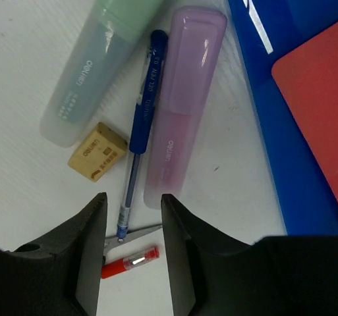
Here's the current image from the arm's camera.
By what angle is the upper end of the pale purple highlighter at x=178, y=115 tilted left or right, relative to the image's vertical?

12 degrees right.

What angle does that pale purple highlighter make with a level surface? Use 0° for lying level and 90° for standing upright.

3 degrees.

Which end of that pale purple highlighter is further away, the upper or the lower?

The lower end.

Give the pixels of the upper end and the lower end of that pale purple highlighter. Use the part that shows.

x=201, y=7 and x=158, y=209

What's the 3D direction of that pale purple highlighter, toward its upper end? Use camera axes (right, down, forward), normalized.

[0.16, -0.77, -0.61]

